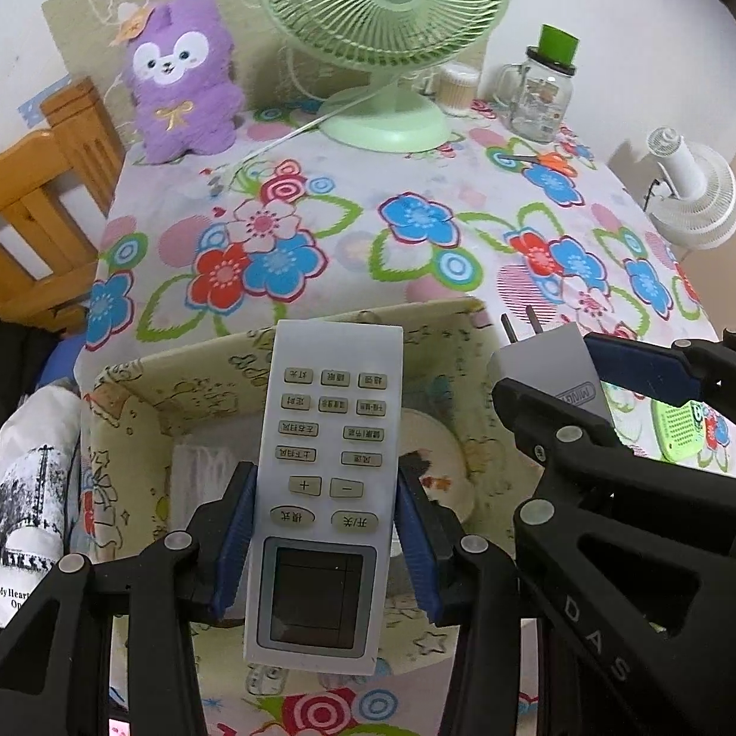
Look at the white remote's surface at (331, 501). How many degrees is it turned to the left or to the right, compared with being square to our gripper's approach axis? Left by 6 degrees.
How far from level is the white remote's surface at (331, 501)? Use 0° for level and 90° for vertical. 6 degrees.
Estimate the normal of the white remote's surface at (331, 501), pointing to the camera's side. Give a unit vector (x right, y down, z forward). [0.05, -0.30, -0.95]
